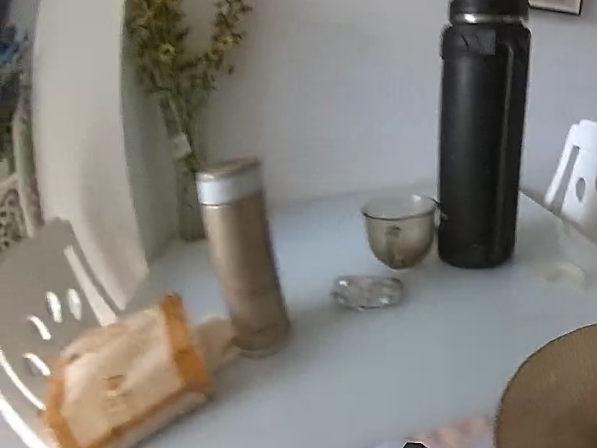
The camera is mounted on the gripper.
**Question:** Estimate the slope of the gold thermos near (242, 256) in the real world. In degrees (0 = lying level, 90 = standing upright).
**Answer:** 88 degrees.

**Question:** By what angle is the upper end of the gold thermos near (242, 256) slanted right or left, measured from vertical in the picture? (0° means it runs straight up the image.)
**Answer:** 13 degrees left.

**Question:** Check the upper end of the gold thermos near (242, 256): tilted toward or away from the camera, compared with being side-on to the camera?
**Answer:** Toward the camera.

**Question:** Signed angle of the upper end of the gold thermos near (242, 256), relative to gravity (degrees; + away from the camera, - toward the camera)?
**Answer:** 2

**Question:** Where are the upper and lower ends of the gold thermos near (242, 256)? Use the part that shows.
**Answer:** (226, 162) and (268, 349)

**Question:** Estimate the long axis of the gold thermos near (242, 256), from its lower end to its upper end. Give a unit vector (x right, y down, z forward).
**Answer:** [-0.18, -0.95, -0.27]

